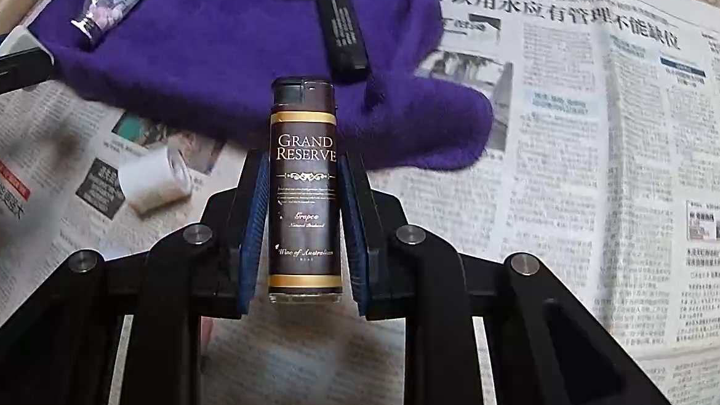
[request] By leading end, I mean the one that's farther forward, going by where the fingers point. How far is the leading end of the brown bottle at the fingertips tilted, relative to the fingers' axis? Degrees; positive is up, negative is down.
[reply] 49
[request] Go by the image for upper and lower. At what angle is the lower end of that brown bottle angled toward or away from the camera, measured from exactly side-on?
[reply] toward the camera by 8 degrees
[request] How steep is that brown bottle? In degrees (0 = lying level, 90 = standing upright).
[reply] 14 degrees
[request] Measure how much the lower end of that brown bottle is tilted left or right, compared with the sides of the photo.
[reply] right by 3 degrees
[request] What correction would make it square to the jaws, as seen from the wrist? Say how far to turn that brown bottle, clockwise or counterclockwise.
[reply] turn it clockwise by 4 degrees
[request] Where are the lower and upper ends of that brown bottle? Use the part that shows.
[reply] (309, 301) and (298, 77)
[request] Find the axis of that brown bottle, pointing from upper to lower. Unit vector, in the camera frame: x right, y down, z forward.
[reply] [0.09, 0.99, -0.08]
